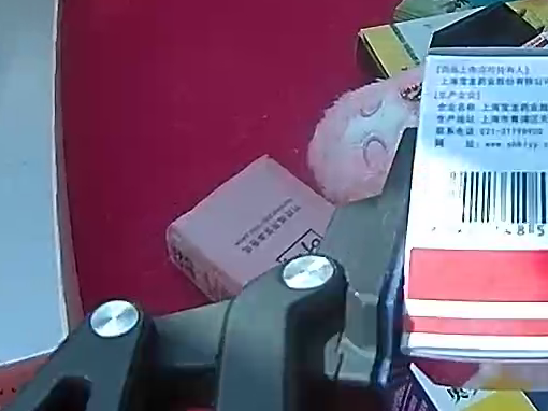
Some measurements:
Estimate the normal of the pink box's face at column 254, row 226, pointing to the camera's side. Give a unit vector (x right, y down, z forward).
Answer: (-0.05, -0.61, -0.79)
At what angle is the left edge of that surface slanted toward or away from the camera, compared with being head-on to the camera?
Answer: away by 5 degrees
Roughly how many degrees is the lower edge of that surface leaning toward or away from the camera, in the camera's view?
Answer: toward by 36 degrees
